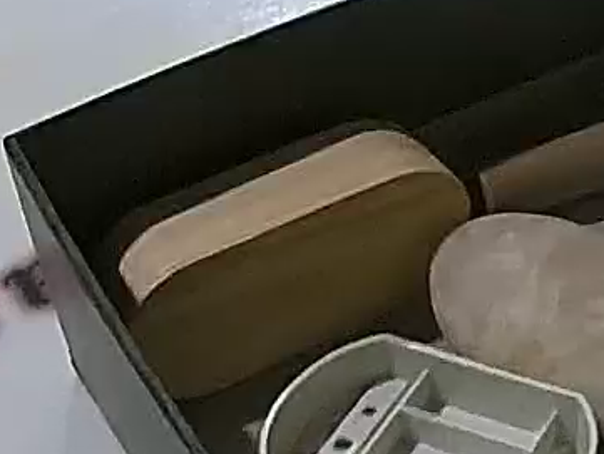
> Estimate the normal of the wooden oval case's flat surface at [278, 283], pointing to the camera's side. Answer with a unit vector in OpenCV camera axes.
x=0.42, y=0.46, z=-0.79
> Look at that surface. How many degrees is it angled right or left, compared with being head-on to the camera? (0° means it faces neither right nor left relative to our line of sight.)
28 degrees right
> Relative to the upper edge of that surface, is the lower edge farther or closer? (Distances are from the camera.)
farther
